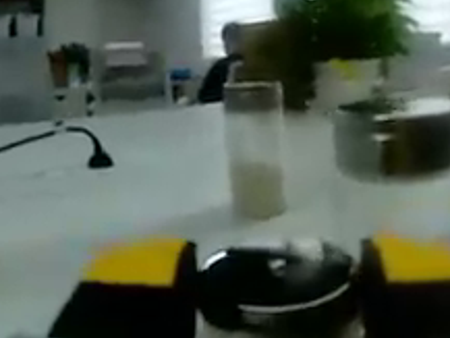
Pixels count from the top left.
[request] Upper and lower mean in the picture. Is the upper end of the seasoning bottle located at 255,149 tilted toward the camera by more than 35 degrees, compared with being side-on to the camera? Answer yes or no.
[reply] no
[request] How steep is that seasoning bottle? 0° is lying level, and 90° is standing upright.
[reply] 88 degrees
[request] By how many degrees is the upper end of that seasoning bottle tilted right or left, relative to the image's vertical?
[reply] left by 4 degrees
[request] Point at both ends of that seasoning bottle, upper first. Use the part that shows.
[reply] 250,80 and 261,217
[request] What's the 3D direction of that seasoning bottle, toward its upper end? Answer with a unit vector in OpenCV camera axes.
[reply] x=-0.08, y=-0.96, z=-0.27
